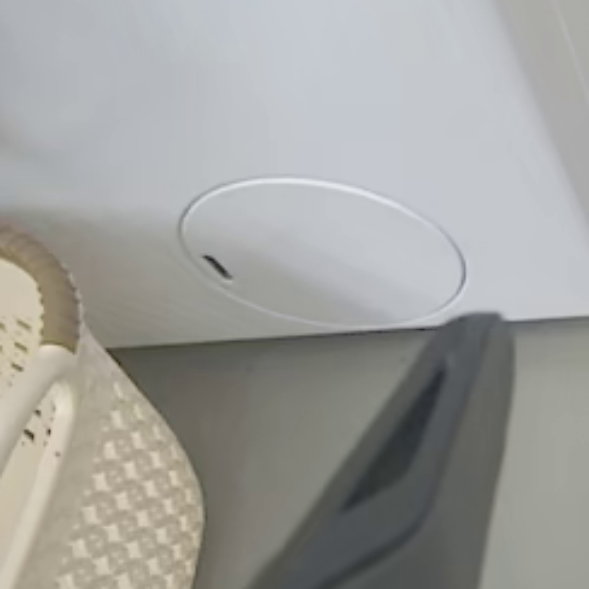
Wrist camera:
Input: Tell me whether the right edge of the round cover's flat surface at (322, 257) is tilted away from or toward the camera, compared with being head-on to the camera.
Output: Toward.
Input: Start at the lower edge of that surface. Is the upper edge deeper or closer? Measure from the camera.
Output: Closer.
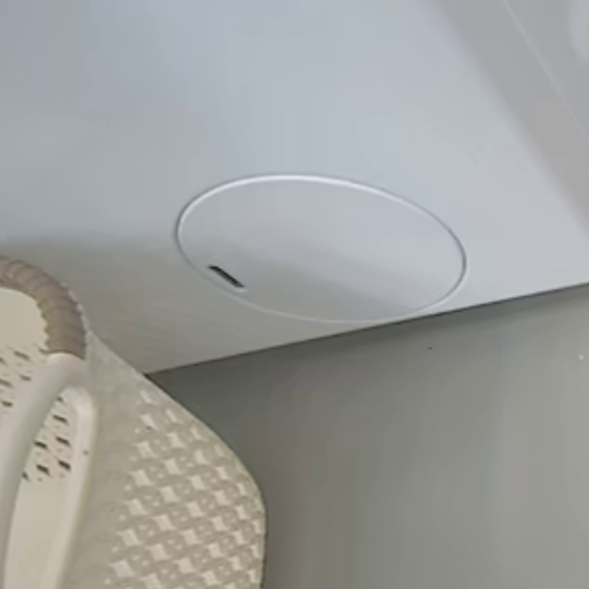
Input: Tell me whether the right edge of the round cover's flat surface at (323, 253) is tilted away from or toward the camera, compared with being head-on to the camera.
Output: Toward.
